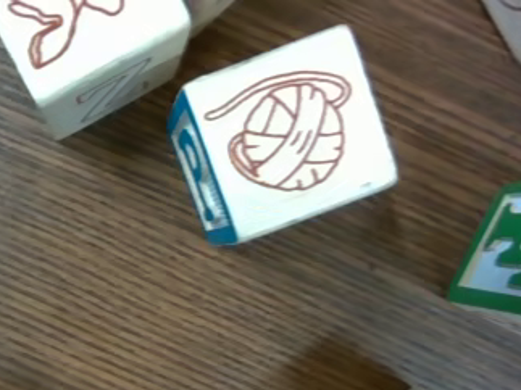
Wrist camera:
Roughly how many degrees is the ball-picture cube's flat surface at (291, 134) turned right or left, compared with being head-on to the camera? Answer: 18 deg right
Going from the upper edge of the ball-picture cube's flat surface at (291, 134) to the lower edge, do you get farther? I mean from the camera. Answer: no
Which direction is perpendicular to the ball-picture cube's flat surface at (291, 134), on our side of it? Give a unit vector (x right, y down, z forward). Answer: x=0.27, y=-0.09, z=-0.96
